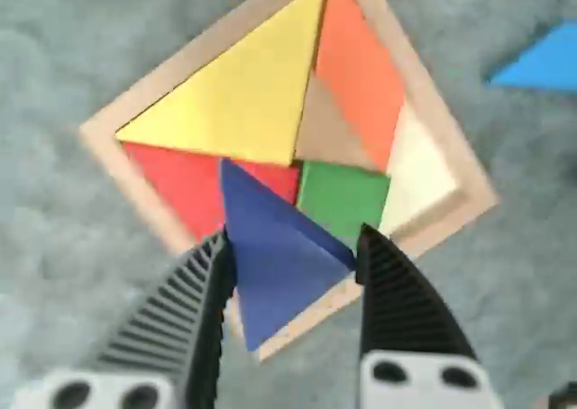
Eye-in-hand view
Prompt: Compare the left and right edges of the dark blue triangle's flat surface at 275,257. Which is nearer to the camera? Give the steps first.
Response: Normal (right, down, forward): [-0.13, 0.43, -0.89]
Result: The right edge

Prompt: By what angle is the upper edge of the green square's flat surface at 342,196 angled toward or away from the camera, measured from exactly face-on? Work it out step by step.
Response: Normal (right, down, forward): [0.03, 0.23, -0.97]
Result: Toward the camera by 12 degrees

